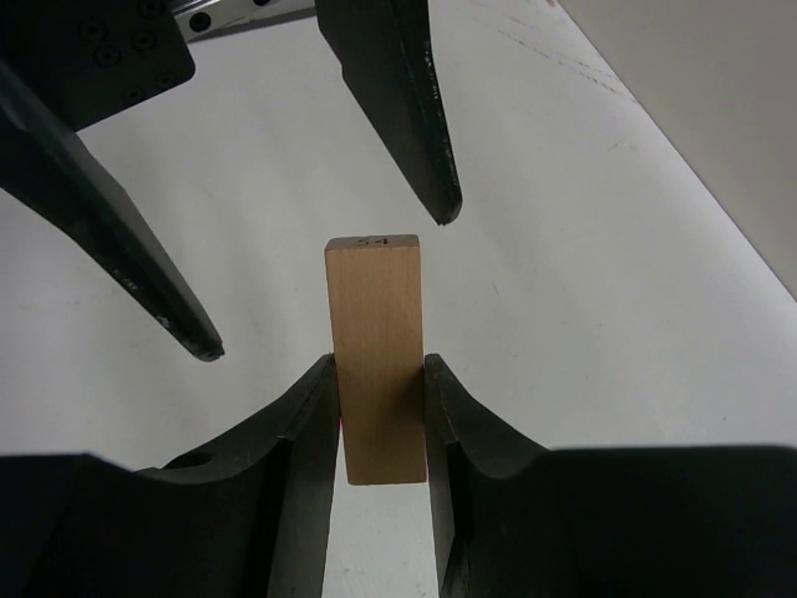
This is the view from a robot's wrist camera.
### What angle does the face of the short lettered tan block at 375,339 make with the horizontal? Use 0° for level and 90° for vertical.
42°.

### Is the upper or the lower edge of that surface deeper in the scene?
Lower.

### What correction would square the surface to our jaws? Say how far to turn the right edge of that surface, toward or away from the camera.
Turn it 3° toward the camera.

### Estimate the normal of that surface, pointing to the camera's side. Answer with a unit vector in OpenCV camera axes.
x=0.04, y=0.30, z=-0.95

